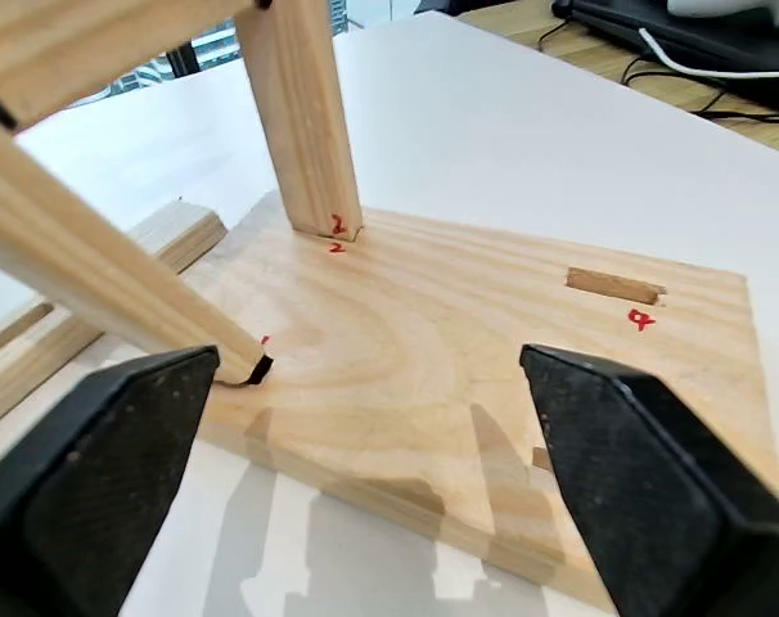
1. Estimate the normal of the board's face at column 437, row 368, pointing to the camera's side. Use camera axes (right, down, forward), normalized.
x=-0.07, y=-0.71, z=-0.70
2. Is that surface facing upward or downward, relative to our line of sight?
Upward
